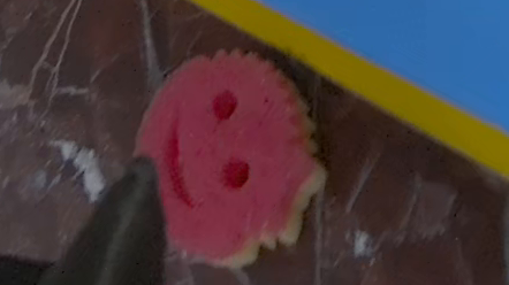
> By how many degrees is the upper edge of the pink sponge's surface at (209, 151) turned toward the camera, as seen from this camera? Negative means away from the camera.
-14
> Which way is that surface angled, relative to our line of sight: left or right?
Left.
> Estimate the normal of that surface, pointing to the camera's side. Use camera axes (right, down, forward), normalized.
[-0.39, -0.22, -0.89]
